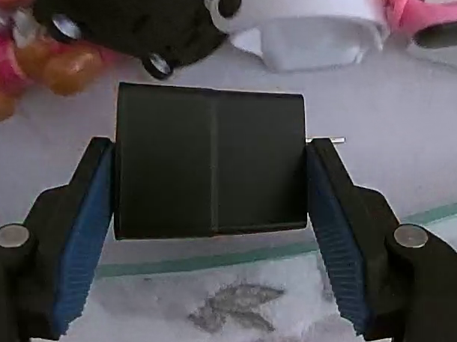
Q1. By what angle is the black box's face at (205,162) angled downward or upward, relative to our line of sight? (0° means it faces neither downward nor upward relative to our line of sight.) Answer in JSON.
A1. {"direction": "up", "degrees": 3}

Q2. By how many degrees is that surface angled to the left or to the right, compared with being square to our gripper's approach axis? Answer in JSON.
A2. {"direction": "right", "degrees": 6}

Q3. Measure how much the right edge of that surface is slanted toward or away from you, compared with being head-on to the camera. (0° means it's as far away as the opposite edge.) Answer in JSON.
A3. {"direction": "away", "degrees": 5}

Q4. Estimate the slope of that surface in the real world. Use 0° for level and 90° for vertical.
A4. 14°.

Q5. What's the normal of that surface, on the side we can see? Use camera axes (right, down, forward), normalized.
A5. [0.14, -0.04, -0.99]

